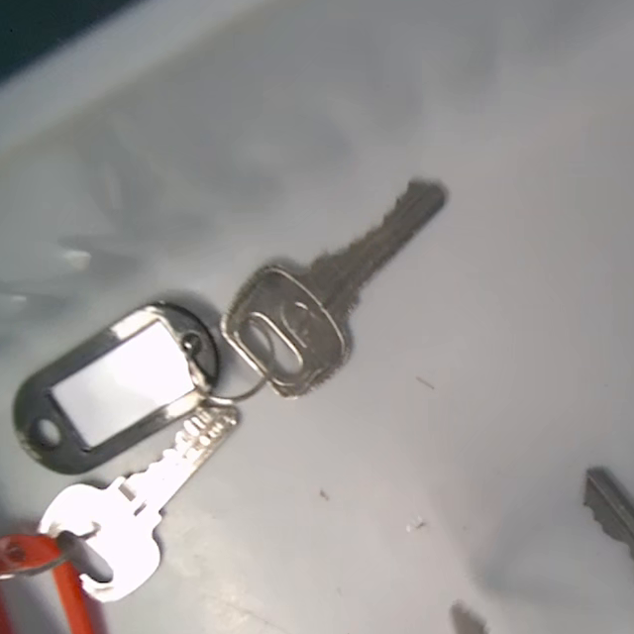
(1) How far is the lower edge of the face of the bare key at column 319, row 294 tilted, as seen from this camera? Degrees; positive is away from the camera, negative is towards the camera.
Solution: 3
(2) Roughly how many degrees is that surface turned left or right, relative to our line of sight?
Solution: left by 7°
